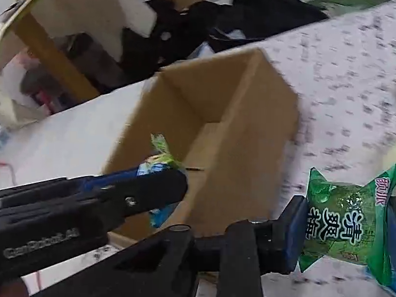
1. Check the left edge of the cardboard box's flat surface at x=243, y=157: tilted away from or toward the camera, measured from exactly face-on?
toward the camera
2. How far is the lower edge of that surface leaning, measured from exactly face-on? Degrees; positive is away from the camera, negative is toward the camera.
-6
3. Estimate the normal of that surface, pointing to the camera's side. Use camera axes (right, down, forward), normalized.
(0.62, -0.08, -0.78)
